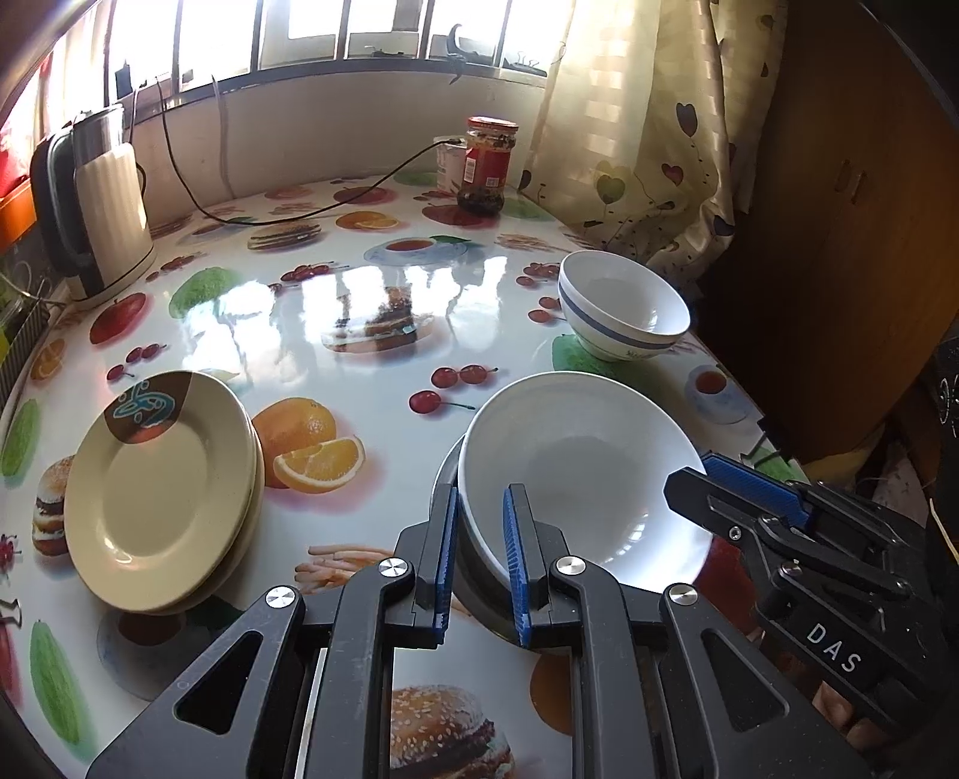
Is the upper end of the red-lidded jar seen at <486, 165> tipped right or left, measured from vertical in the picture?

Right

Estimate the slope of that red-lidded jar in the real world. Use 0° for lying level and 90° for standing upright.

89°

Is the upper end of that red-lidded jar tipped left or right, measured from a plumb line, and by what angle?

0°

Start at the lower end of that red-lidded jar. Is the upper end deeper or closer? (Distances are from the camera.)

Closer

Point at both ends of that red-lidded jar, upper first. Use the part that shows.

<494, 118> and <478, 214>

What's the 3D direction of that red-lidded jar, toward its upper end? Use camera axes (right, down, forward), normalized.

[0.14, -0.67, -0.73]

